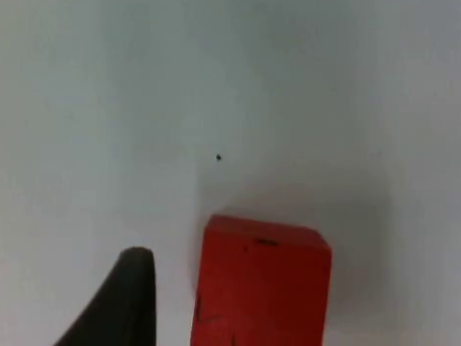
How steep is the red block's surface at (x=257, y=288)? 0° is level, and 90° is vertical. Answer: 4 degrees.
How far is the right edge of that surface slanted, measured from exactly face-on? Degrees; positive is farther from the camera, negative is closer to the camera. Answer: -2
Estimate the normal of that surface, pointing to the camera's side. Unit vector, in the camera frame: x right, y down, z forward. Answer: (-0.08, -0.04, -1.00)
